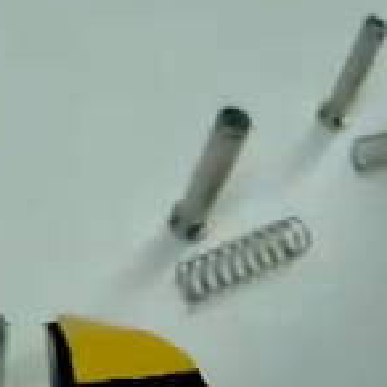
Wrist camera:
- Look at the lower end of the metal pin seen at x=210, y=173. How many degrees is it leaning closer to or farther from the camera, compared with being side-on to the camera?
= Farther from the camera by 48 deg
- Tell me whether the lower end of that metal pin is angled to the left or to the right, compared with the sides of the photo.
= To the left
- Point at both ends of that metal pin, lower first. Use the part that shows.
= x=178, y=237 and x=239, y=108
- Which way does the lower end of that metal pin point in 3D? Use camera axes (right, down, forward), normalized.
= [-0.27, 0.58, 0.77]
